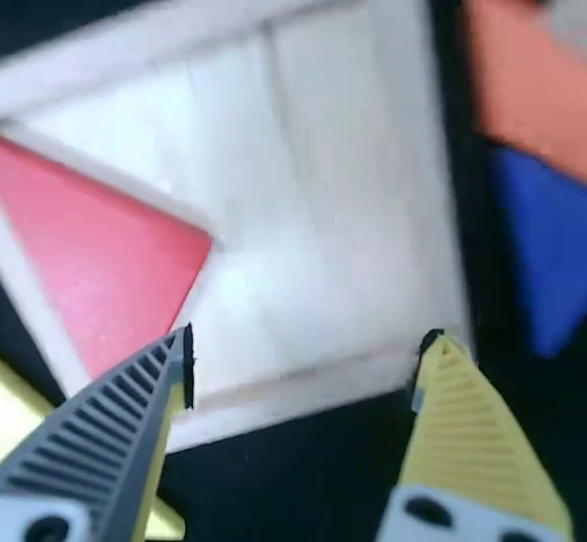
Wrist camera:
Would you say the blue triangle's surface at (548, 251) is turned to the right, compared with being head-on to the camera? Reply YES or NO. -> YES
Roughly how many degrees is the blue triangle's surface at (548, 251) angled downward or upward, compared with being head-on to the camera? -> 24 degrees down
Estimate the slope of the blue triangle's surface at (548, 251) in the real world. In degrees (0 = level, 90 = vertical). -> 3 degrees
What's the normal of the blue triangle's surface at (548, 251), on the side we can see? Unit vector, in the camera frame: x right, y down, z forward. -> [0.09, 0.39, -0.92]
